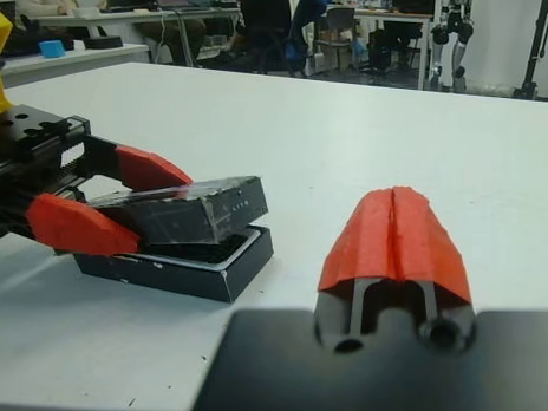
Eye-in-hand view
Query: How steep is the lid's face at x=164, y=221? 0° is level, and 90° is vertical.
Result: 84°.
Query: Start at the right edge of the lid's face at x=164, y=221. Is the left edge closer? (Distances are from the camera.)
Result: No.
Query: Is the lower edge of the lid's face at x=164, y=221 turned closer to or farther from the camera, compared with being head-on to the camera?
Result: Farther.
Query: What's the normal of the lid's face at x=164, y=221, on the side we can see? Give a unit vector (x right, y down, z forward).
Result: (-0.42, 0.40, -0.81)
